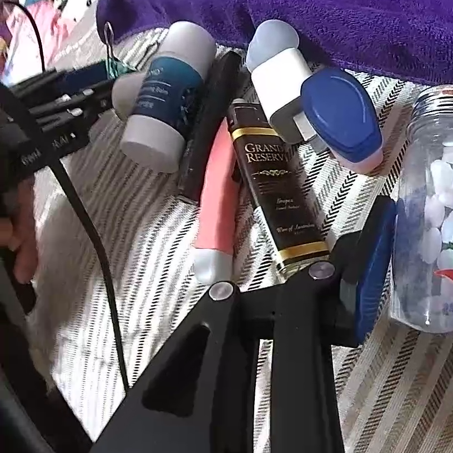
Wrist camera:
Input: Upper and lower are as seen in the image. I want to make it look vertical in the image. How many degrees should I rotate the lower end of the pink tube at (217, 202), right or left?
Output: turn it right by 5°
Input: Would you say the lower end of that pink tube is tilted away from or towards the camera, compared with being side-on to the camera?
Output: towards
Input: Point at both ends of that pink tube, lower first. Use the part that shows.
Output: (214, 285) and (229, 119)
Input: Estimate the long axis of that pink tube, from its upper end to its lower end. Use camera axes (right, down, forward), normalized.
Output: [-0.10, 0.97, -0.23]
